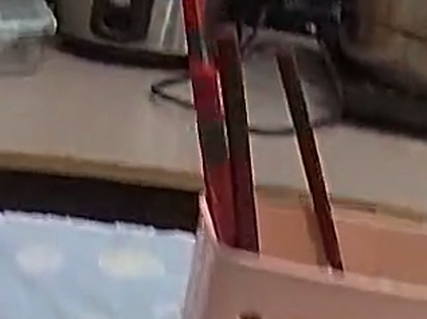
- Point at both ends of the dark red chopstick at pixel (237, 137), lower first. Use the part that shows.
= (248, 252) and (225, 23)
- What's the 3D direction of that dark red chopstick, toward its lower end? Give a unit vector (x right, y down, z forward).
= (0.11, 0.91, 0.40)
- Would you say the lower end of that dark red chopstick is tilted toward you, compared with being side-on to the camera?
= No.
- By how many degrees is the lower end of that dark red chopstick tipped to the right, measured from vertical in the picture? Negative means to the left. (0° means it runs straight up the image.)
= 6
